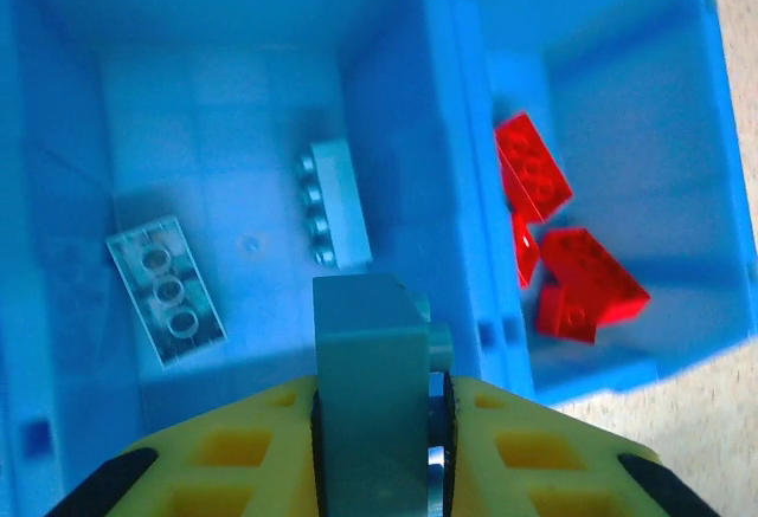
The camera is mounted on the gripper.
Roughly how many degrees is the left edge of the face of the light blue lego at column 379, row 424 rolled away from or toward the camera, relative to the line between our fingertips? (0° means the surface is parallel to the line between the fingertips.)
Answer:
7° toward
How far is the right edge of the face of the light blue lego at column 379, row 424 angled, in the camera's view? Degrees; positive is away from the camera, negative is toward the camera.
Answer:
7
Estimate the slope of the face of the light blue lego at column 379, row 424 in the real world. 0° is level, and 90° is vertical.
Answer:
22°
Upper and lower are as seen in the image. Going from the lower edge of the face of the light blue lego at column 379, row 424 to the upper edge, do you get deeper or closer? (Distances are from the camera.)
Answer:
closer
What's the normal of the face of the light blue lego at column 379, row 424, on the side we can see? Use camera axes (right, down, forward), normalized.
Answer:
[0.10, 0.29, -0.95]
